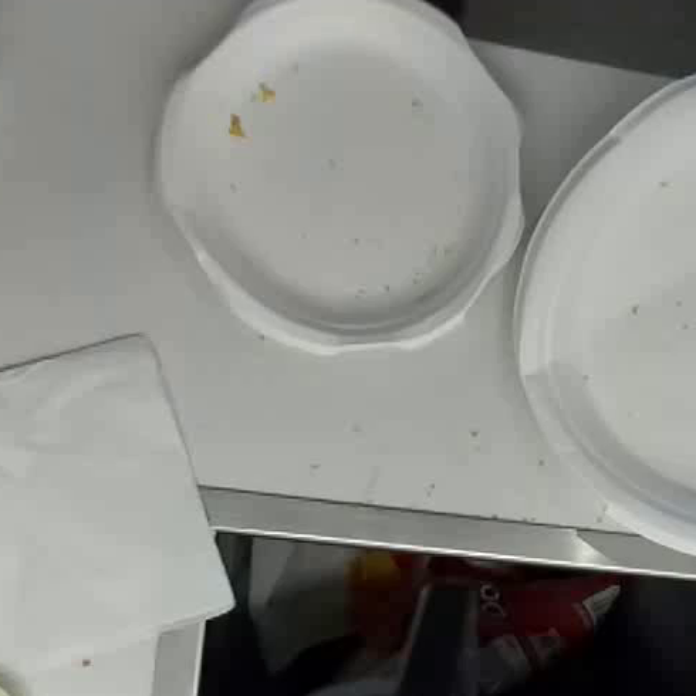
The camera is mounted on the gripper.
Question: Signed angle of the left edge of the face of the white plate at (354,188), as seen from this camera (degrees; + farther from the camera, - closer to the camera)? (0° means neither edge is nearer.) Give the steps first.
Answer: Normal (right, down, forward): [-0.02, -0.02, -1.00]
Result: 1

